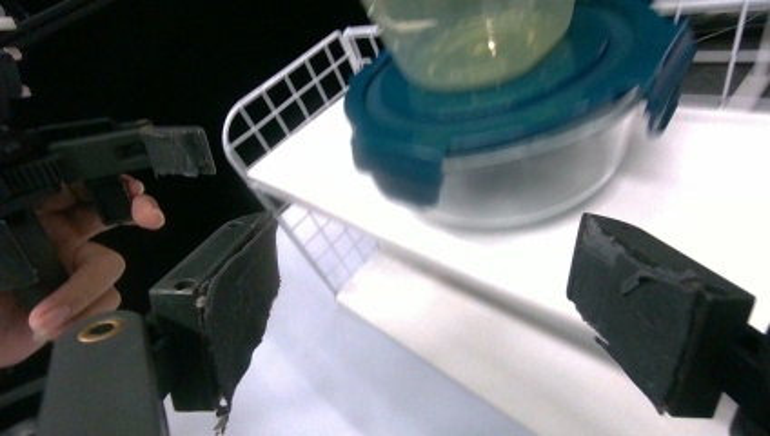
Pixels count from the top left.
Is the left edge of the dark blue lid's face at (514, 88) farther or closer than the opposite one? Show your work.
Normal (right, down, forward): (-0.32, -0.69, -0.64)
Result: farther
